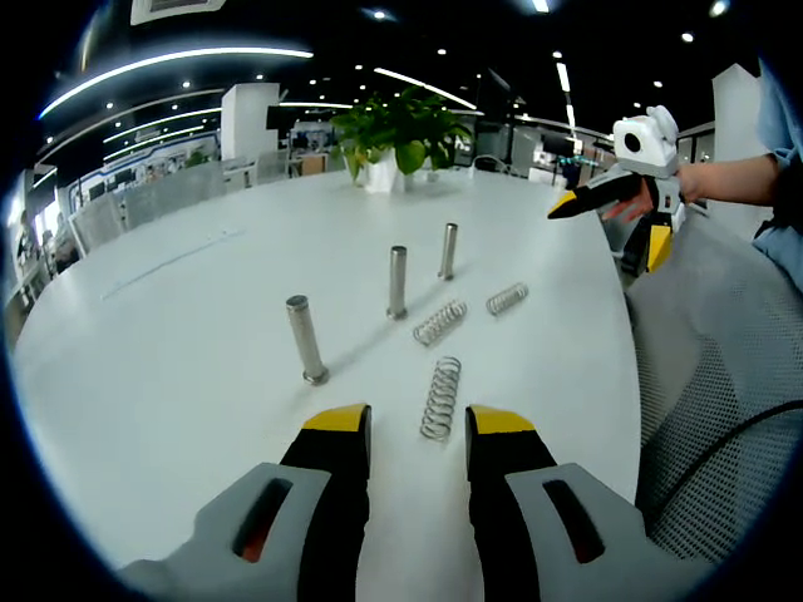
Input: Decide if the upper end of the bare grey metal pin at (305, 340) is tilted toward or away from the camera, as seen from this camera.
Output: Toward
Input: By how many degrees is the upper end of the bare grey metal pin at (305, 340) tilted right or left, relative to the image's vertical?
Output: Left by 15°
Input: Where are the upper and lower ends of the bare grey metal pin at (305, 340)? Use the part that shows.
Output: (295, 295) and (318, 384)
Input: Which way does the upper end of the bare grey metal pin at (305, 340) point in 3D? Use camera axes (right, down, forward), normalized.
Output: (0.04, -0.82, -0.57)
